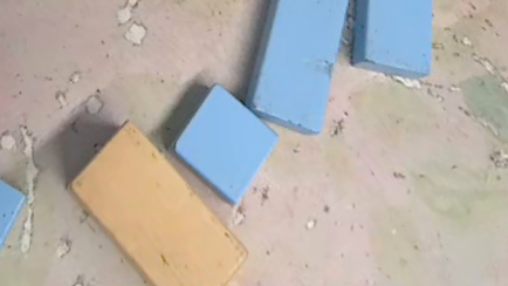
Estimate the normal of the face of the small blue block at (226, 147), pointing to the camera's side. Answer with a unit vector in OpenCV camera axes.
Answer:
(0.21, -0.05, -0.98)
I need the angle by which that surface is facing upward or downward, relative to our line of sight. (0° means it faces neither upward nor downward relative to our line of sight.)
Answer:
Up by 3°.
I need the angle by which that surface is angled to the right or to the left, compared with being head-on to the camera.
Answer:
Right by 10°.
